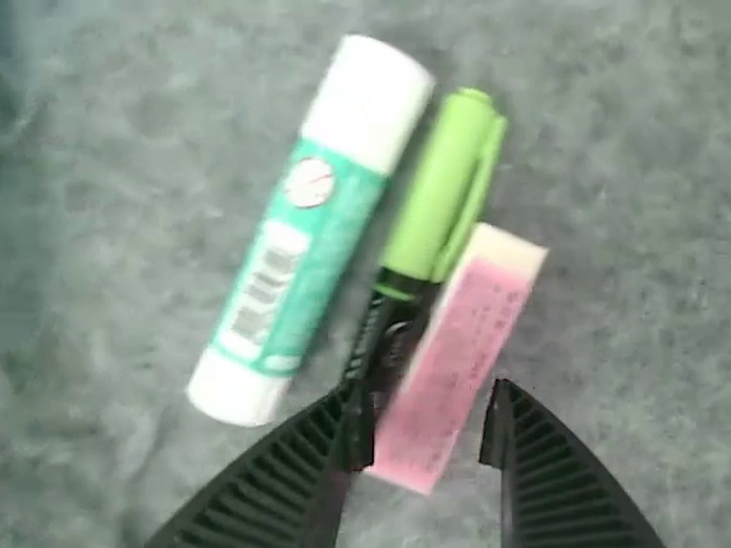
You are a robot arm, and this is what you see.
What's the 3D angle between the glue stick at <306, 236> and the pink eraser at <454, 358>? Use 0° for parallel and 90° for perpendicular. 5°
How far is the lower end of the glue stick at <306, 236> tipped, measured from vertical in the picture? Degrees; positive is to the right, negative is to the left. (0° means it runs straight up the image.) -23
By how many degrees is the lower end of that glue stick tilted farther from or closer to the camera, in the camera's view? 1° farther
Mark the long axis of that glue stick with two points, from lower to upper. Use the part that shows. <227, 423> and <387, 44>
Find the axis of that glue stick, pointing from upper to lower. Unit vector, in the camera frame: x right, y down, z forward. x=-0.40, y=0.92, z=0.04
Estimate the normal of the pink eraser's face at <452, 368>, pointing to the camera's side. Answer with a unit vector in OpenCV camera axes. x=-0.11, y=0.07, z=-0.99
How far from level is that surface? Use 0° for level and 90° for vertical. 1°
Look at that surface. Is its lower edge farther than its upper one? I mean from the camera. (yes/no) yes
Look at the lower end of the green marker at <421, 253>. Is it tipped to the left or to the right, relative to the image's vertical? left
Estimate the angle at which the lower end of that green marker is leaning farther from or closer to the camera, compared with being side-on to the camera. 1° farther
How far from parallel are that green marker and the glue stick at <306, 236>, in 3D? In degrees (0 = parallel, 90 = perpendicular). 3°
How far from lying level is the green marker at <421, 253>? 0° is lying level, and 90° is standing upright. 1°
